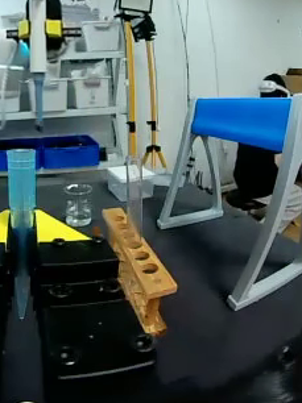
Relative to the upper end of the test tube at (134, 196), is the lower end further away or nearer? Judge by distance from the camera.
Further away.
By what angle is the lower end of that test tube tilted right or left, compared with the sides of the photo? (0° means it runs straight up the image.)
Right by 2°.
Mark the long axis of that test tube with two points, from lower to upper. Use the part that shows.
(135, 235) and (133, 156)
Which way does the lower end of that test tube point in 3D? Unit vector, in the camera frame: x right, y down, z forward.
(0.04, 0.94, 0.35)
